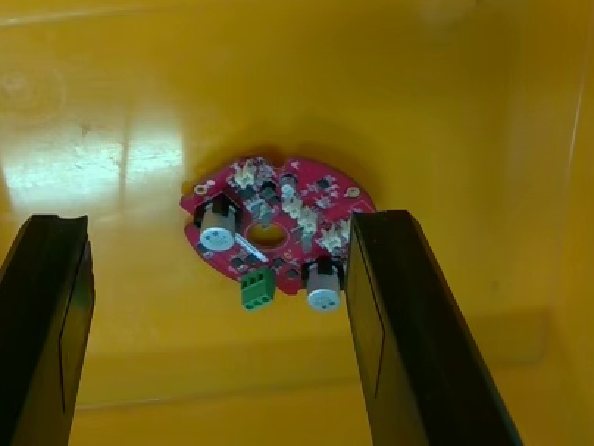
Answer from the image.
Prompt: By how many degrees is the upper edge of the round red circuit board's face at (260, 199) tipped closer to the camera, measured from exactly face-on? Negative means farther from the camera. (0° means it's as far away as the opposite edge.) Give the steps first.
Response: Normal (right, down, forward): x=0.02, y=0.77, z=-0.64
Result: 48

